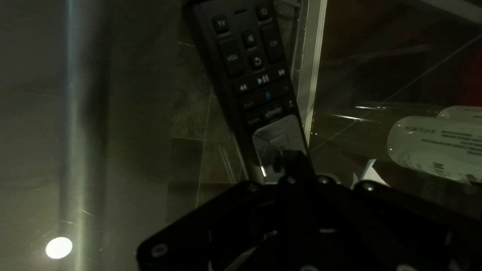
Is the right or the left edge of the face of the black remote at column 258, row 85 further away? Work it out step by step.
Normal (right, down, forward): [0.36, 0.15, -0.92]
Result: Right.
